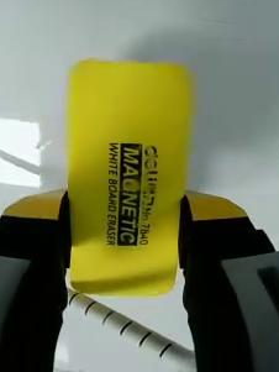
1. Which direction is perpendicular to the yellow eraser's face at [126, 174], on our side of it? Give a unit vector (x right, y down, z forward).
[0.08, 0.31, -0.95]
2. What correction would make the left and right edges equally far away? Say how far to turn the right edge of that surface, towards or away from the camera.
Turn it towards the camera by 2°.
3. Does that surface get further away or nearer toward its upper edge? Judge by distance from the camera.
Nearer.
